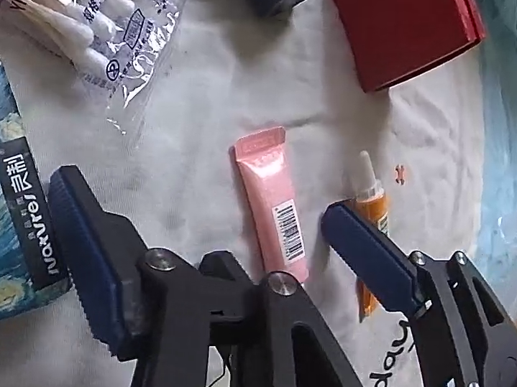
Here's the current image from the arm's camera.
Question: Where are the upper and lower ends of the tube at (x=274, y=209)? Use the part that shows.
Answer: (x=253, y=133) and (x=290, y=286)

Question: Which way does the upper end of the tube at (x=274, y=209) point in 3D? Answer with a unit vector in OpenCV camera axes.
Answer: (-0.31, -0.95, 0.05)

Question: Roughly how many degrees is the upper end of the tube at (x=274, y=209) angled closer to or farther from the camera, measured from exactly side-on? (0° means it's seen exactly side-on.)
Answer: 0°.

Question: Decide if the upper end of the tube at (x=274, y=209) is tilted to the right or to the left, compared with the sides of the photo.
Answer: To the left.

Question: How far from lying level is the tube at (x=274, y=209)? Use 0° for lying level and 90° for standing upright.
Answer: 11°.

